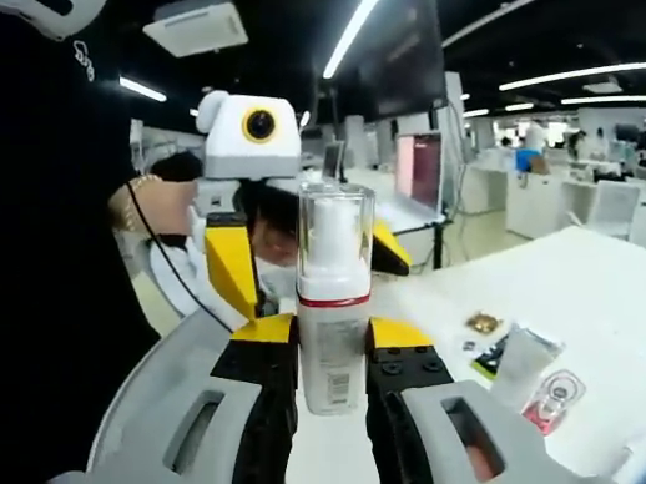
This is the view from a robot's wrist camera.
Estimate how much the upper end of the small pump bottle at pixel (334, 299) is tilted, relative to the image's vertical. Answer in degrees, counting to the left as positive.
-1

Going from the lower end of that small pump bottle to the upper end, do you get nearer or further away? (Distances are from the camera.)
Nearer.

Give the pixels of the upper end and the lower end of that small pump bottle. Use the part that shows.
(336, 182) and (332, 414)

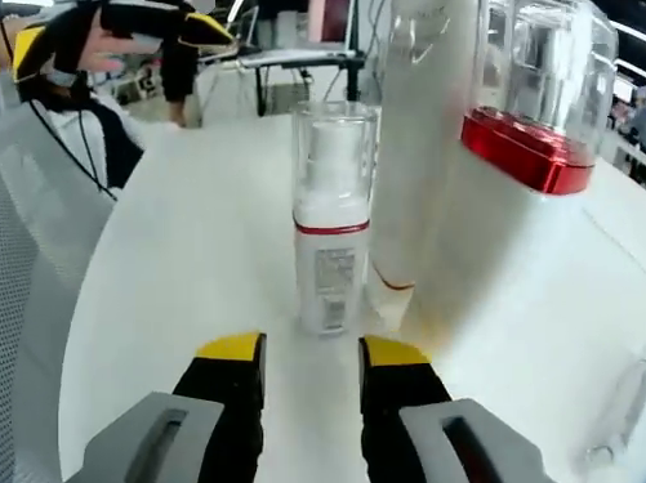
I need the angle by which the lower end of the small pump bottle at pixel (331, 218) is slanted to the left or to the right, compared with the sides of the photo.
To the left by 3°.

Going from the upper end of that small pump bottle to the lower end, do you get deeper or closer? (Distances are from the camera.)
Deeper.

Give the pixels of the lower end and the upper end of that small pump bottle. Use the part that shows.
(323, 334) and (337, 101)

